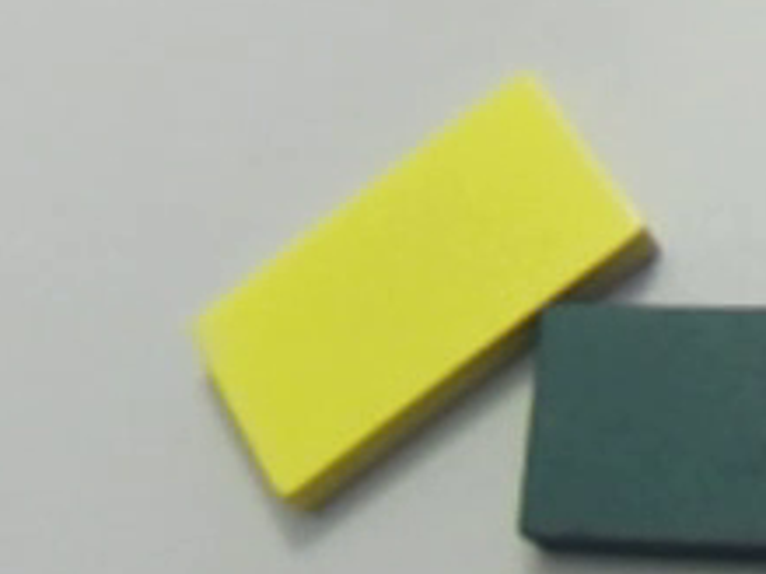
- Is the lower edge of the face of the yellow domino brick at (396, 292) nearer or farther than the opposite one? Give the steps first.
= Normal (right, down, forward): x=-0.38, y=-0.32, z=-0.87
Result: nearer
